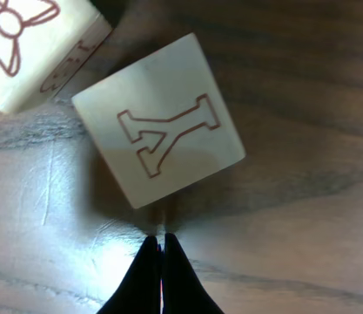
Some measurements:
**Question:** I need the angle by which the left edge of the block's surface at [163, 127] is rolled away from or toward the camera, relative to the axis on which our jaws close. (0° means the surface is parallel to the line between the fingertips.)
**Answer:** toward by 1 degree

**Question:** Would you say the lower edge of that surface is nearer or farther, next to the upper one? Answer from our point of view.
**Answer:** farther

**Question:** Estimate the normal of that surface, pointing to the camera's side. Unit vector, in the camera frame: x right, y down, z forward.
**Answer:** [0.10, 0.25, -0.96]

